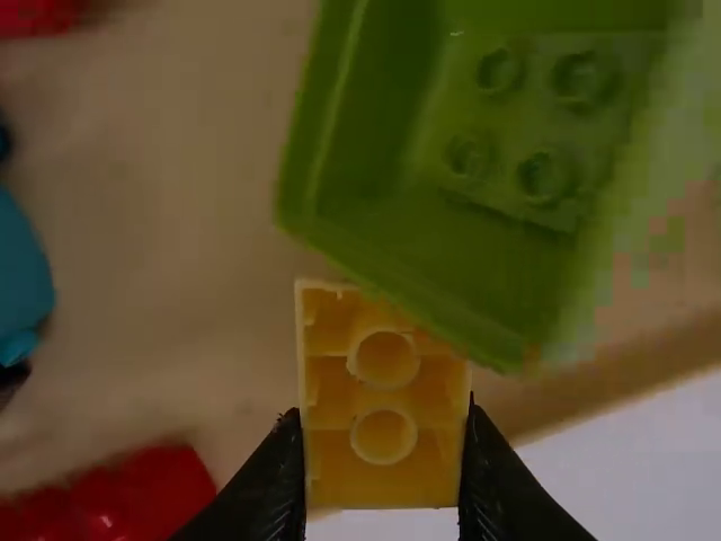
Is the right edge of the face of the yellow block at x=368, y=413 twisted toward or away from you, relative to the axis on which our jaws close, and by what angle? Toward by 1°.
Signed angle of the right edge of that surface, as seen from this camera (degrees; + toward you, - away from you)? 1
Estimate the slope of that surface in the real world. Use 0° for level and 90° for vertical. 12°.
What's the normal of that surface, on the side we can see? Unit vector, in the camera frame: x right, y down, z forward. (-0.04, 0.04, -1.00)
